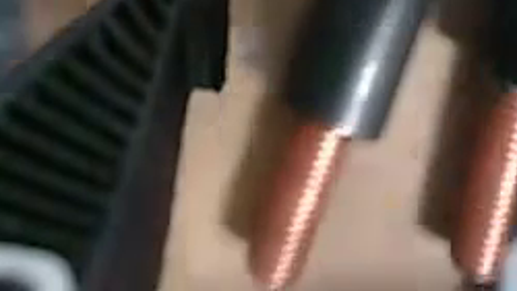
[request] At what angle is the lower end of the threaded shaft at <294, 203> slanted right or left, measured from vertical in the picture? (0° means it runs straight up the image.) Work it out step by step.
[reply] Ends: lower <262, 286>; upper <325, 126>
Result: 21° left
